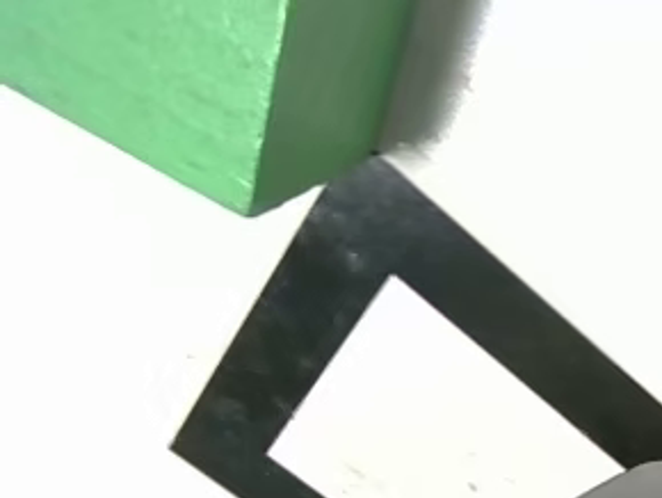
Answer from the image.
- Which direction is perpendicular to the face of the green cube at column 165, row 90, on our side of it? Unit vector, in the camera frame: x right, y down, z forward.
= x=-0.47, y=0.35, z=-0.81
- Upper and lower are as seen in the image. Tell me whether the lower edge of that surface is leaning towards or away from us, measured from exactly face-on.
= away
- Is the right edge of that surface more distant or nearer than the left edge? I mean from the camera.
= nearer
